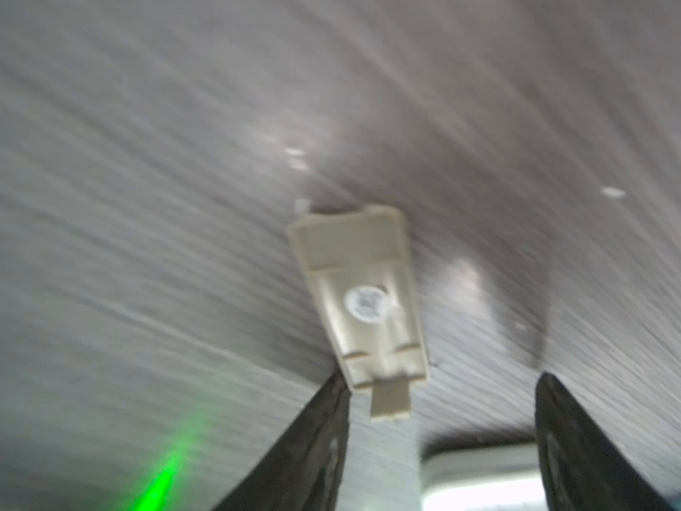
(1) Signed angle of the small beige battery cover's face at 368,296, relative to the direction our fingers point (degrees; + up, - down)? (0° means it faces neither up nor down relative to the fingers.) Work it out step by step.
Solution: Normal (right, down, forward): (-0.18, 0.56, -0.81)
Fingers: (0.24, -0.55, 0.80)
Result: 0
